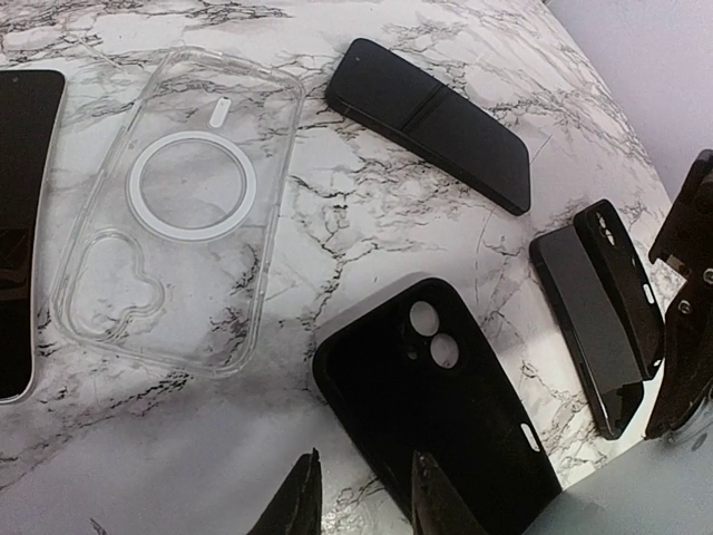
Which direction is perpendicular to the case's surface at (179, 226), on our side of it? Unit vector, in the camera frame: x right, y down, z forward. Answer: (0.40, -0.34, -0.85)
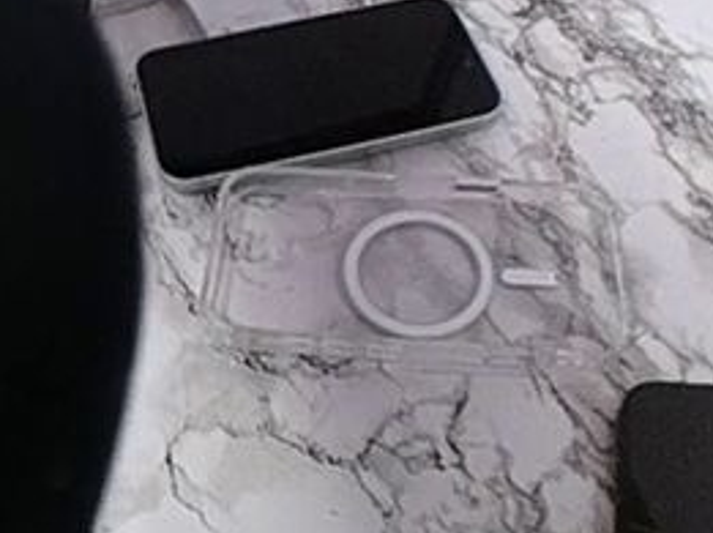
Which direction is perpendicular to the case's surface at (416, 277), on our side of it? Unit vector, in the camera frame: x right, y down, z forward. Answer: (0.05, -0.62, -0.79)
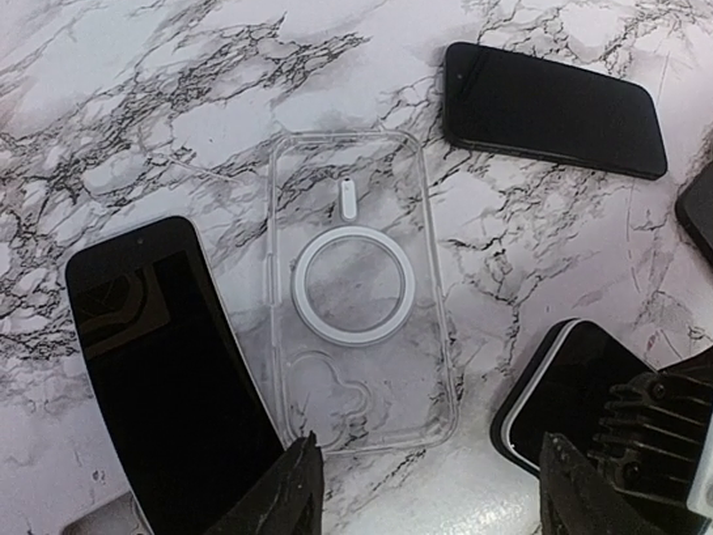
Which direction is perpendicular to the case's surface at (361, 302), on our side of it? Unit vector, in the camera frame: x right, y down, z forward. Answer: (0.03, -0.25, -0.97)
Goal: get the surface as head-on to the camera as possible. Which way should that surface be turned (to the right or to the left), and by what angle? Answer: turn it 2 degrees to the left
